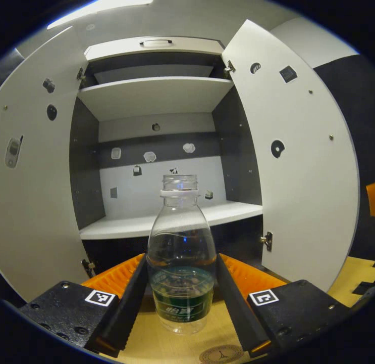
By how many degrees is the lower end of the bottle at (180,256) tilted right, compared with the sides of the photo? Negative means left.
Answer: 0
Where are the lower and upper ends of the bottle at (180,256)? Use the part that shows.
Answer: (181,334) and (180,175)
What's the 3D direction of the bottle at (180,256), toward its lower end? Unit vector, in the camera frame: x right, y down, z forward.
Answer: x=0.01, y=0.97, z=-0.23
